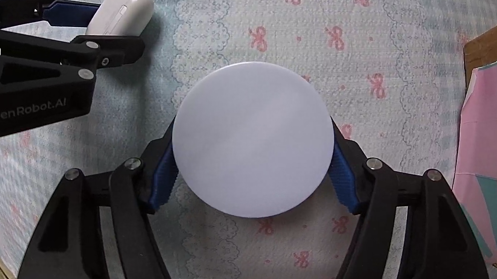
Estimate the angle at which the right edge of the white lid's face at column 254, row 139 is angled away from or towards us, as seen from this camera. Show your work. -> Normal (right, down, forward): [-0.07, 0.12, -0.99]
Result: 3 degrees towards us
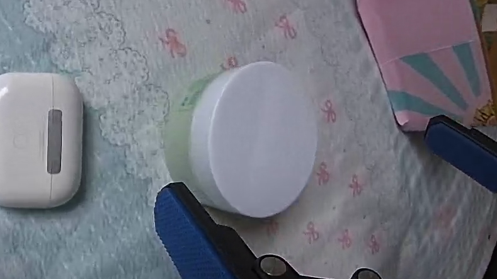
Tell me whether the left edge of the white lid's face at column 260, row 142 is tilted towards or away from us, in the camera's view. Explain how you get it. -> Normal (right, down, forward): [0.61, 0.02, -0.79]
Result: towards us
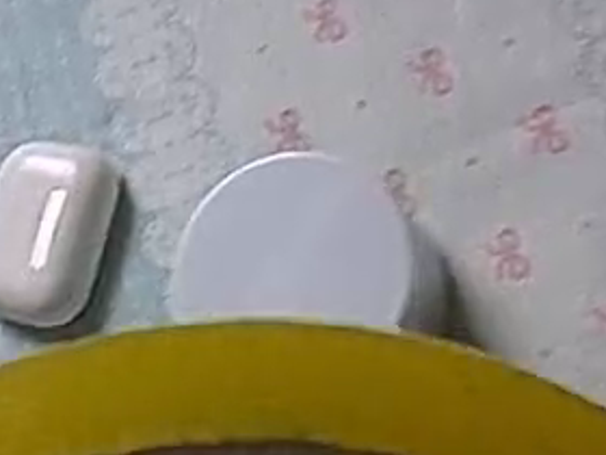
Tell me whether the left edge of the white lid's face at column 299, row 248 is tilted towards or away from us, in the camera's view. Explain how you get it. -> Normal (right, down, forward): [-0.35, -0.27, -0.90]
Result: away from us
